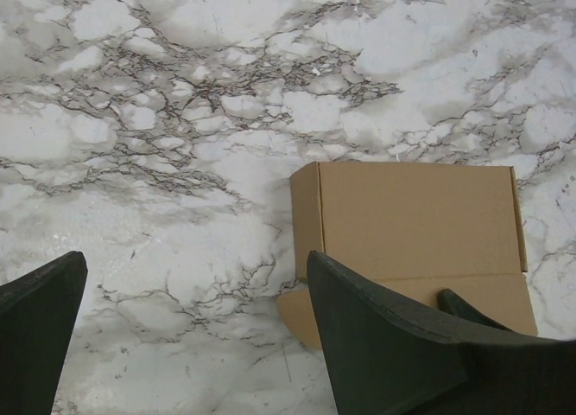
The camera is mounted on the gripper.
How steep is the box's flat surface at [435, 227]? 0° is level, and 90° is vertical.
1 degree
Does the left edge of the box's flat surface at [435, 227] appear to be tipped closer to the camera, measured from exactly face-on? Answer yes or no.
yes
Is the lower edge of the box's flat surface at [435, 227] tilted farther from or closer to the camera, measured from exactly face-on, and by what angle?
7 degrees closer
